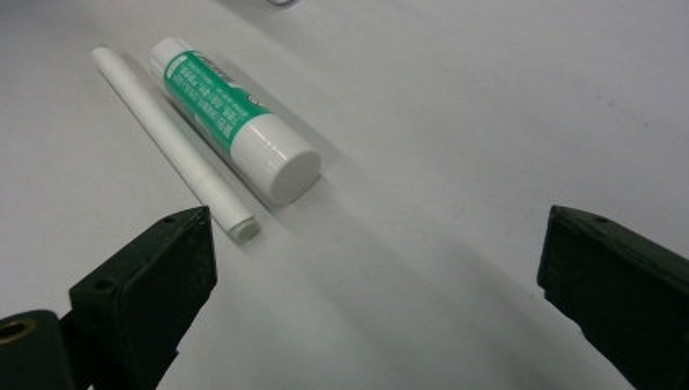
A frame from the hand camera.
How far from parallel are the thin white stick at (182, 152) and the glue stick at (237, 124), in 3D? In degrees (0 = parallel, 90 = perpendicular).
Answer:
3 deg
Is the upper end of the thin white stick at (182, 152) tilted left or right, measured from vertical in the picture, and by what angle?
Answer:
40 deg left
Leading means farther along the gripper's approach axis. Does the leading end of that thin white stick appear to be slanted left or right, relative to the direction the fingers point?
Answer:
left
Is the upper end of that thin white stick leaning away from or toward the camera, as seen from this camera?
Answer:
away
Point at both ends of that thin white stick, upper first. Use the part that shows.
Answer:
(95, 48) and (252, 236)
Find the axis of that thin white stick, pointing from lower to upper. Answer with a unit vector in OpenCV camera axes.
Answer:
[-0.67, -0.63, 0.40]
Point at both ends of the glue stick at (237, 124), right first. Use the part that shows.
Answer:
(305, 190) and (155, 47)
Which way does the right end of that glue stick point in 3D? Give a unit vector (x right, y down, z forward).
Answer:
[0.69, 0.63, -0.36]
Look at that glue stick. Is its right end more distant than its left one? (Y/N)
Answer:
N
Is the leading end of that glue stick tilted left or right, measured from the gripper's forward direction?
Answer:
left
